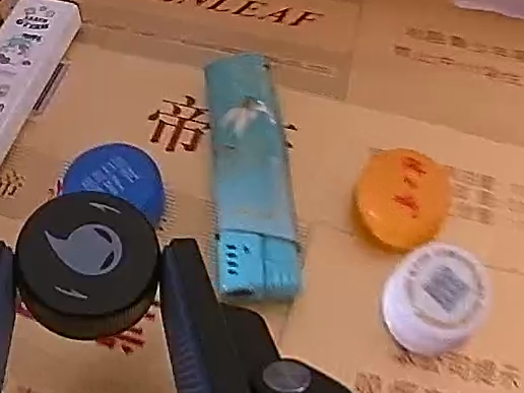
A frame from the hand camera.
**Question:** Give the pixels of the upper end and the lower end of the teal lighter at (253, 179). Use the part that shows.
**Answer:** (240, 54) and (261, 304)

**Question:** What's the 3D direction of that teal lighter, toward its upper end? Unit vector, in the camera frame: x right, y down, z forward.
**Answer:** [-0.08, -0.87, 0.49]

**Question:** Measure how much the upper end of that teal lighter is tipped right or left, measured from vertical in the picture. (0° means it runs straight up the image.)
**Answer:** left by 5°

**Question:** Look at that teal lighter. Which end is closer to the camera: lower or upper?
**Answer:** the lower end

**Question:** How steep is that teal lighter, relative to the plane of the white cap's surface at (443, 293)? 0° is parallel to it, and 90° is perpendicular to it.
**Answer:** 1°

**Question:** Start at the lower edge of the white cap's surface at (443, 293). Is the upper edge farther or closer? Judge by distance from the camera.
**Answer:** farther

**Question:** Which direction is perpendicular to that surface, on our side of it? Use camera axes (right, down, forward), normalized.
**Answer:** [0.06, -0.48, -0.87]

